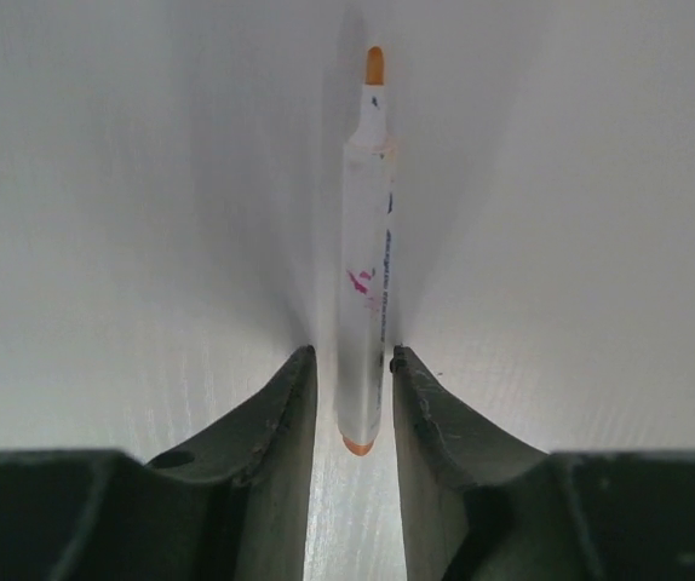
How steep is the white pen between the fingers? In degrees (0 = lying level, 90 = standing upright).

3°

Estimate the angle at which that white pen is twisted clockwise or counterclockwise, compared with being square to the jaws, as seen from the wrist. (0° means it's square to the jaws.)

3° clockwise

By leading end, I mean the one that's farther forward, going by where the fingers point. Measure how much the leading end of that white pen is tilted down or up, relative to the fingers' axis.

66° up

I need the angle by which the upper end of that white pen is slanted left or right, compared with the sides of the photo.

2° right

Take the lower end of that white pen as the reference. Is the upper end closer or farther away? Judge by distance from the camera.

Closer

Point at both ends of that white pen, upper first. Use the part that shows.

(x=372, y=46) and (x=355, y=455)

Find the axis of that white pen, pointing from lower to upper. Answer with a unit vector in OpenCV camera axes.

[0.02, -0.90, -0.43]

